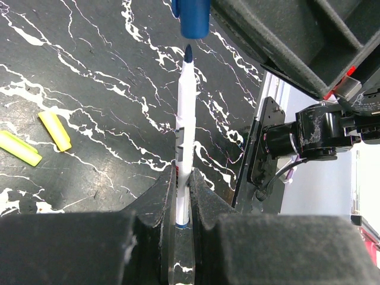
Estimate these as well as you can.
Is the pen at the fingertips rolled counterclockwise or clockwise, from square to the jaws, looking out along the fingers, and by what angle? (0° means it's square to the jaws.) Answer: 2° CW
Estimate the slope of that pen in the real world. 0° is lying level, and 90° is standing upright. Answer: 34°
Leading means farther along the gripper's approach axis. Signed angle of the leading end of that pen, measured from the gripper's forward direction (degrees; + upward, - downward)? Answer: 72
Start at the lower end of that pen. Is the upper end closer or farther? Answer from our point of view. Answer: closer
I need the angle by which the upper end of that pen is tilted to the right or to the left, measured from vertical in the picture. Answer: 3° right
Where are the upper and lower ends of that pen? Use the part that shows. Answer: <189, 44> and <181, 227>
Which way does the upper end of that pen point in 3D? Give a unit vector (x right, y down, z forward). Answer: [0.05, -0.85, -0.52]
